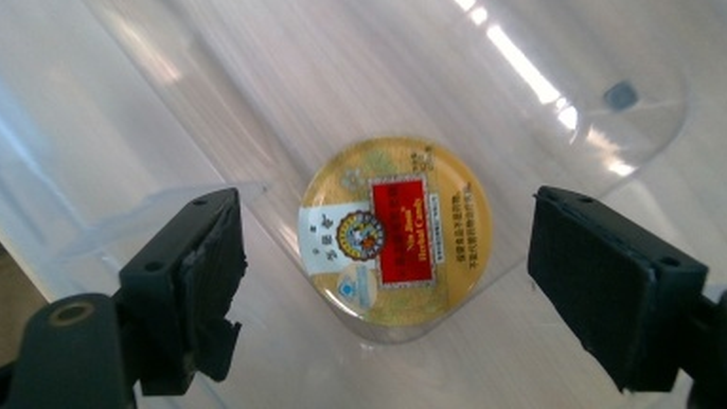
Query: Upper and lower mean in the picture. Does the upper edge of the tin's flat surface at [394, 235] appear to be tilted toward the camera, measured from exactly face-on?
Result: Yes
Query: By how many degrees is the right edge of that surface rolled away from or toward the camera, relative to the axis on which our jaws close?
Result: Toward by 5°
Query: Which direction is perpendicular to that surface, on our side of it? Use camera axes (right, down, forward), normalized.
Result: x=-0.05, y=0.09, z=-0.99
